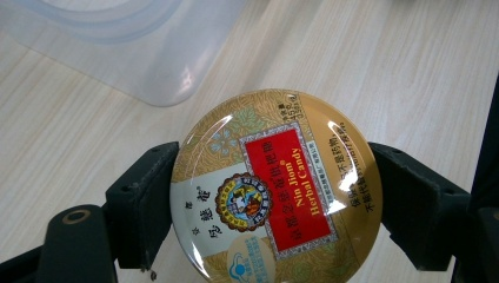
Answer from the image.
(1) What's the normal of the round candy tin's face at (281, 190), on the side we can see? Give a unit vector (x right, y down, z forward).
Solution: x=0.03, y=-0.12, z=-0.99
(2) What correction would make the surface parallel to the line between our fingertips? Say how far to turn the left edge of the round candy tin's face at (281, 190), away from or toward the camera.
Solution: Turn it 2 deg away from the camera.
